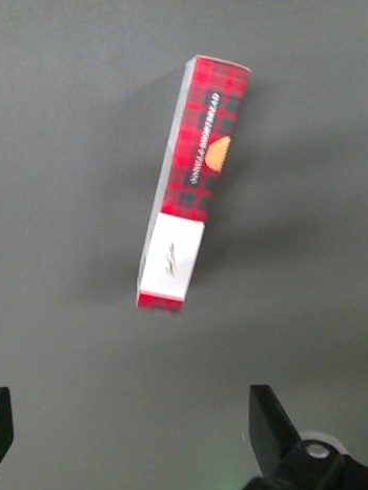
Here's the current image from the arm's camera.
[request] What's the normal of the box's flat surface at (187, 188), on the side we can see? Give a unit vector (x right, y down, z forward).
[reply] [0.07, 0.40, -0.91]
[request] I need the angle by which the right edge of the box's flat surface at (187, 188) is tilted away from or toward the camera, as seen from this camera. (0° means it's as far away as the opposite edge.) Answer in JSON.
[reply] {"direction": "away", "degrees": 5}
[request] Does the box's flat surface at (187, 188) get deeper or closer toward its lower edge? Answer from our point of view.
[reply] Deeper
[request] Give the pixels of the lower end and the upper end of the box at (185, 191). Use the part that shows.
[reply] (153, 311) and (221, 59)
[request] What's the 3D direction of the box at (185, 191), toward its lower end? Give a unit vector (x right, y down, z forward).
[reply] [-0.25, 0.89, 0.37]
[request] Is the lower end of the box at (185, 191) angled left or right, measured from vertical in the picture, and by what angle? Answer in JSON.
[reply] {"direction": "left", "degrees": 15}
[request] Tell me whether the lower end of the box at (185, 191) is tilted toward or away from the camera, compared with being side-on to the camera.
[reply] Away
